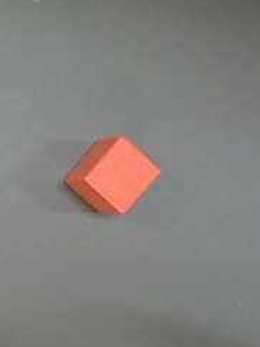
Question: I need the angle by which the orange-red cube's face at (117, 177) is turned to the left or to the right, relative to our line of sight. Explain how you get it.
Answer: Normal (right, down, forward): x=0.43, y=0.05, z=-0.90
Result: 24° to the right

